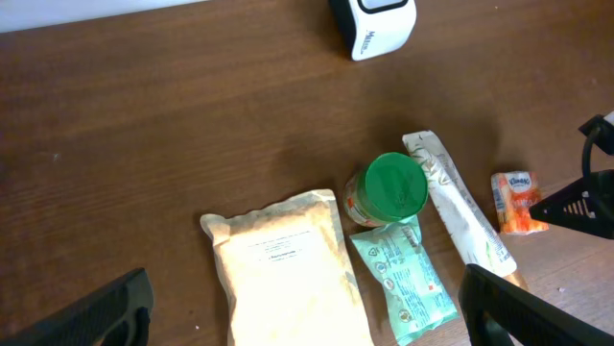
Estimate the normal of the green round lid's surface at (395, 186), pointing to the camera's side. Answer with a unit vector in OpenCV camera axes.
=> x=0.17, y=-0.25, z=-0.95
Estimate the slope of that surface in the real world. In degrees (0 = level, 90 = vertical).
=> 1 deg
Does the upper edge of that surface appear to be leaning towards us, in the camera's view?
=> nope
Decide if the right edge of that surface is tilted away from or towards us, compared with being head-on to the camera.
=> away from us
